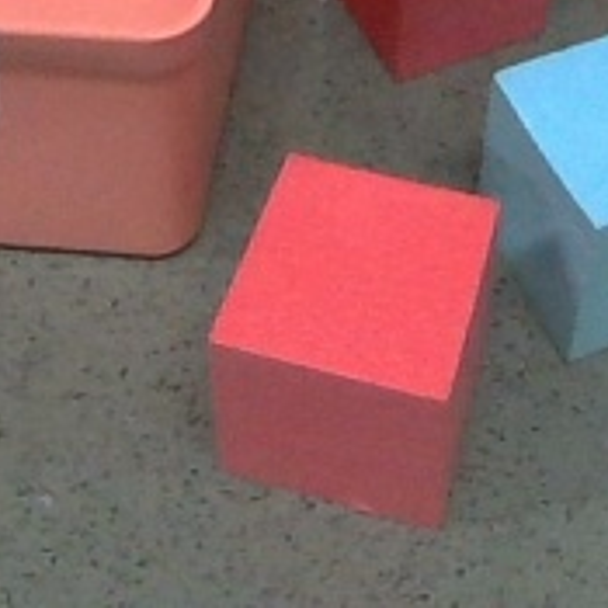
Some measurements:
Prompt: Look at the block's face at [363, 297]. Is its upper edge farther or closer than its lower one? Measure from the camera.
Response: farther

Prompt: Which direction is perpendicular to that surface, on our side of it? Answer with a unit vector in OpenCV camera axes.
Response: x=-0.02, y=-0.56, z=-0.83

